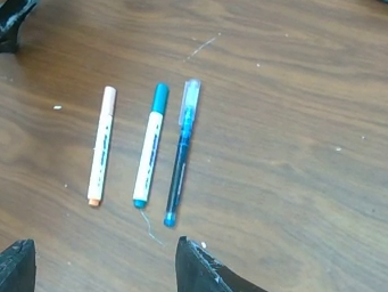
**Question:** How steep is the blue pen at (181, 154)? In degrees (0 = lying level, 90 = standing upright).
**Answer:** 0 degrees

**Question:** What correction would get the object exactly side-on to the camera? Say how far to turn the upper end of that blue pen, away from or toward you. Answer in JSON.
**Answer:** {"turn": "toward", "degrees": 16}

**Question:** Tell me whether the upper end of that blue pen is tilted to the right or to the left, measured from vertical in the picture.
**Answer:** Right

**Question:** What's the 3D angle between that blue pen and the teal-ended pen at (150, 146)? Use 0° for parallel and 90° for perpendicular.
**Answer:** 2 degrees

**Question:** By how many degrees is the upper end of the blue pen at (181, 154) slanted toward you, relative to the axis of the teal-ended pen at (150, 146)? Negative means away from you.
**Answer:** -1

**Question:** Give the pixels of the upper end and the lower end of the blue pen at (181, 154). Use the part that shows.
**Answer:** (193, 78) and (170, 226)

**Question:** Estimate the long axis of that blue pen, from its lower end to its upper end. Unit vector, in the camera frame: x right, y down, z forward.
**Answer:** x=0.14, y=-0.95, z=0.29

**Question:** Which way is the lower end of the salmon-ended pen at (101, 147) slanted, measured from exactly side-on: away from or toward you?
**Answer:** Toward

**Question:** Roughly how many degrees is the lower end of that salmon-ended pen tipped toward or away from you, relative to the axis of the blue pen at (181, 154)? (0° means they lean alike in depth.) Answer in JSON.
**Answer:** {"direction": "toward", "degrees": 1}

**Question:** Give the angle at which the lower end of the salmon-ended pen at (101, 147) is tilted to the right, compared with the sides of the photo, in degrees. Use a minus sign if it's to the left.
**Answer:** -8

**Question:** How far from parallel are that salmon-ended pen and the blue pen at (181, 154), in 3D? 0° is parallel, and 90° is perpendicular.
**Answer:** 3 degrees

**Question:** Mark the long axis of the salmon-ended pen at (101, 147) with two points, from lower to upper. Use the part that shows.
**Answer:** (93, 206) and (110, 86)

